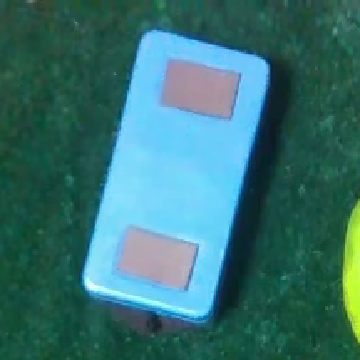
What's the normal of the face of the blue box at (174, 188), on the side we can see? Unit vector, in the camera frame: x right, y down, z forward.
(-0.08, -0.21, -0.97)
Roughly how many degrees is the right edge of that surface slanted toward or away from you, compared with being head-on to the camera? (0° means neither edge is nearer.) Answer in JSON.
{"direction": "toward", "degrees": 5}
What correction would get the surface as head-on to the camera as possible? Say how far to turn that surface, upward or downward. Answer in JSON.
{"turn": "down", "degrees": 12}
